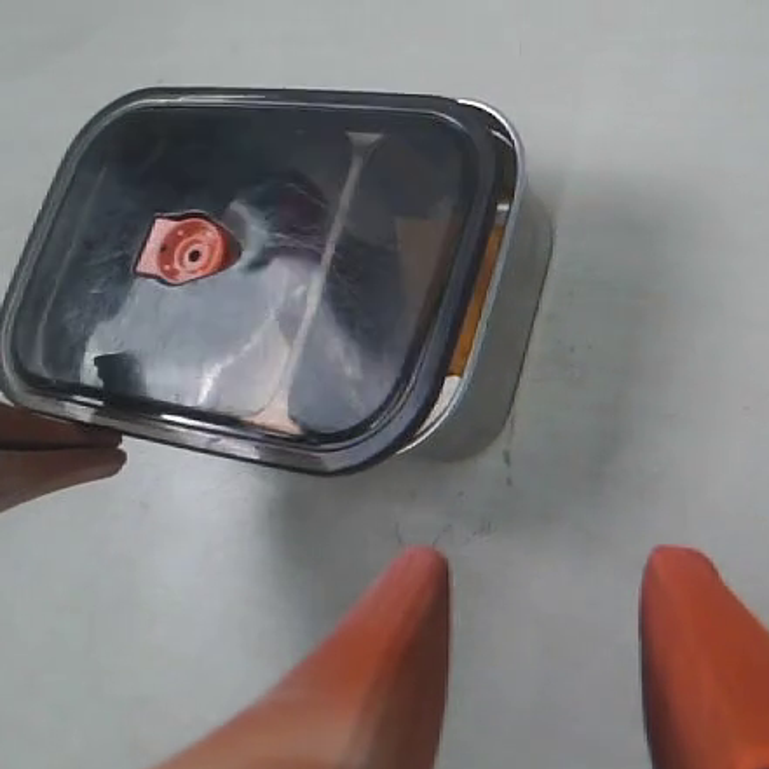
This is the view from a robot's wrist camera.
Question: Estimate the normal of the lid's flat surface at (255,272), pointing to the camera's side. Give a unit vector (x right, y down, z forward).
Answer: x=-0.48, y=-0.30, z=-0.82

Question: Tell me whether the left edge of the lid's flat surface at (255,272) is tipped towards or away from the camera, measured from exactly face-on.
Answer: Away.

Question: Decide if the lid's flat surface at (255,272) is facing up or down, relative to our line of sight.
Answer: Up.

